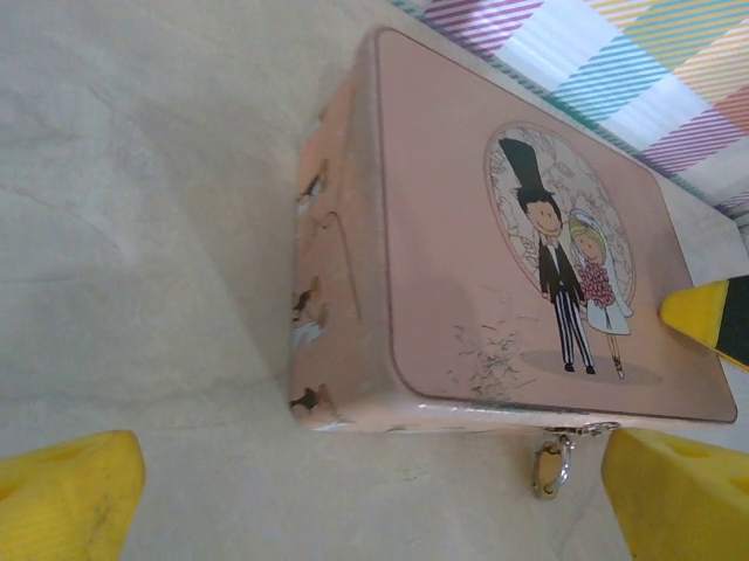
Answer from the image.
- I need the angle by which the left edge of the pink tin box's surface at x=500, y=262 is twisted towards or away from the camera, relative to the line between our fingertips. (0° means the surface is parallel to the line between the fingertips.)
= towards by 32 degrees
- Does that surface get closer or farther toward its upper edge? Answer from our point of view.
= farther
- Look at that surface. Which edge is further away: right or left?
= right
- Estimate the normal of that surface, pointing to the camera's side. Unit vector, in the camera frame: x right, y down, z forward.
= [0.53, -0.35, -0.77]
